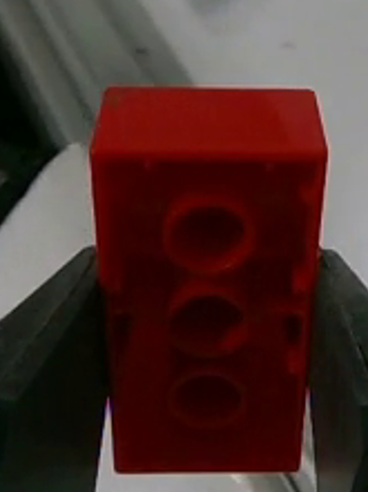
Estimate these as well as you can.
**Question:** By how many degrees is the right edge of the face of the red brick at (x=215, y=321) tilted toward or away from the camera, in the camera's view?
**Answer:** 0°

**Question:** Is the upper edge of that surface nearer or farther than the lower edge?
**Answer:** Nearer

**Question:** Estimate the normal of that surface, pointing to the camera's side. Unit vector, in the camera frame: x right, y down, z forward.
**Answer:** [-0.04, 0.57, -0.82]

